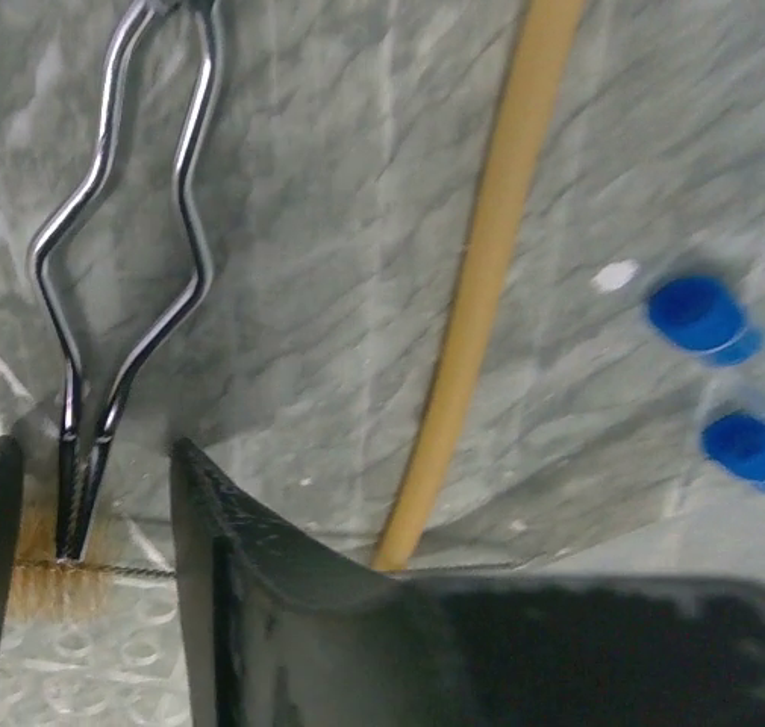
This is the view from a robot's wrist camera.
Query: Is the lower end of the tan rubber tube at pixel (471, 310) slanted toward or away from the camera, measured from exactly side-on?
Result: away
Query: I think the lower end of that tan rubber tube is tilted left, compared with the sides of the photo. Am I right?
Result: yes
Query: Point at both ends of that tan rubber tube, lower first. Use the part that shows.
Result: (397, 576) and (555, 0)
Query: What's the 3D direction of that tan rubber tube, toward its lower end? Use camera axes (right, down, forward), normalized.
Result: [-0.16, 0.85, 0.50]
